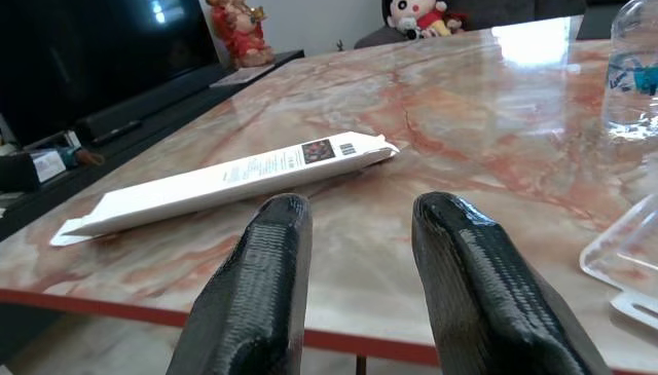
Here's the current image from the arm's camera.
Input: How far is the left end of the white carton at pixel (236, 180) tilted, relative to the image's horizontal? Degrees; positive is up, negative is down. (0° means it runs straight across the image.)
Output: -15
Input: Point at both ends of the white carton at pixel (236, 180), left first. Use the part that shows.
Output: (47, 232) and (395, 137)
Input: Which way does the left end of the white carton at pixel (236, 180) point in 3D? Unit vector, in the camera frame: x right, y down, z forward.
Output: x=-0.96, y=0.26, z=-0.03
